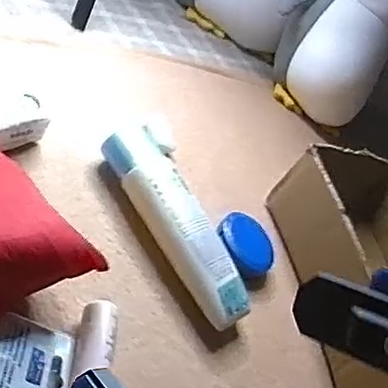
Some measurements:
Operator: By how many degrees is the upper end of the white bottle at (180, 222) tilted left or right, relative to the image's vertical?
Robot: 32 deg left
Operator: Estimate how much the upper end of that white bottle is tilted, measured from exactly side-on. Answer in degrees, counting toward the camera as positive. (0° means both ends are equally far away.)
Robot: -14
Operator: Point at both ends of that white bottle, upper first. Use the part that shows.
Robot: (113, 124) and (238, 325)
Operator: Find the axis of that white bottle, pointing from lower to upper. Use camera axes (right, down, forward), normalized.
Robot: (-0.56, -0.79, 0.25)
